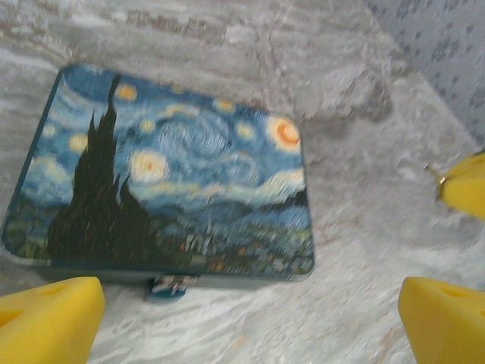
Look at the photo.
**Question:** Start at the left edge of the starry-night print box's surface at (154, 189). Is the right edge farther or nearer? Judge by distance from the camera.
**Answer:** farther

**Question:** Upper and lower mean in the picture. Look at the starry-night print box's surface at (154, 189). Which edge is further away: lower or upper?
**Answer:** the upper edge

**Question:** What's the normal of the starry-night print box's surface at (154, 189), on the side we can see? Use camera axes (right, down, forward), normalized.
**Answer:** x=0.38, y=-0.41, z=-0.83

